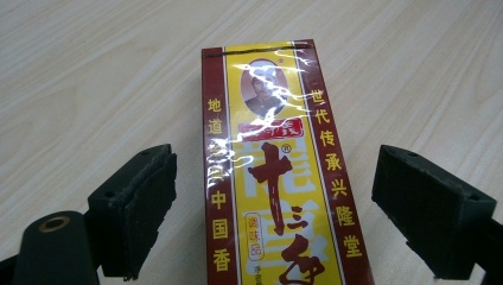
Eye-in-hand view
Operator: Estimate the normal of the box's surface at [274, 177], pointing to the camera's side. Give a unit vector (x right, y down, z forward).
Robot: (-0.01, -0.39, -0.92)
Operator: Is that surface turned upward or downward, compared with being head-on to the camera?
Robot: up
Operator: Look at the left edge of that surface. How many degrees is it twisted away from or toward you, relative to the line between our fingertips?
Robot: 1° away
